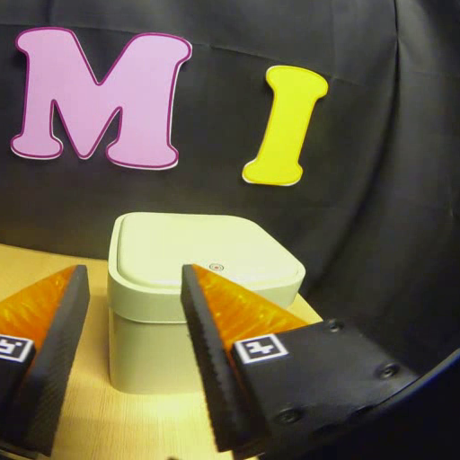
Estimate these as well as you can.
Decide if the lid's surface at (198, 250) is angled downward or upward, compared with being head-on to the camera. Upward.
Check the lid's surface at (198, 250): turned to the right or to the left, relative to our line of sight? To the right.
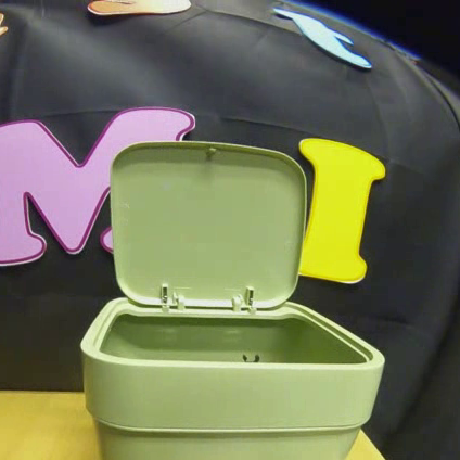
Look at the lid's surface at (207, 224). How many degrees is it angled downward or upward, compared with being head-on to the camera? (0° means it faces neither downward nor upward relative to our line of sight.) 2 deg downward.
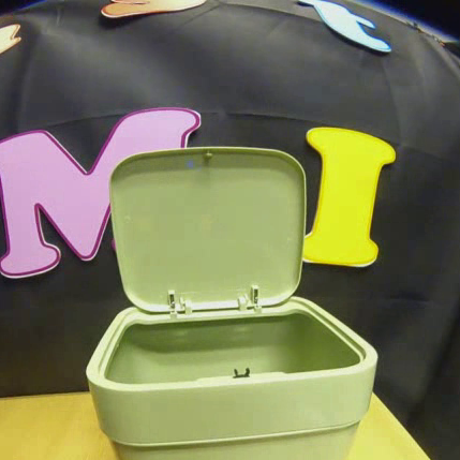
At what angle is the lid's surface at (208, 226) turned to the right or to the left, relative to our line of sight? 4 deg to the right.
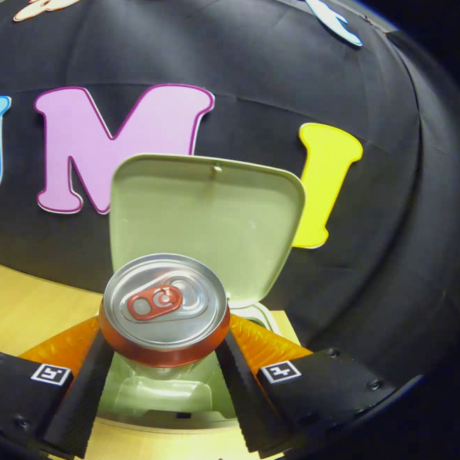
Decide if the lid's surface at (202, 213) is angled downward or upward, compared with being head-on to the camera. Downward.
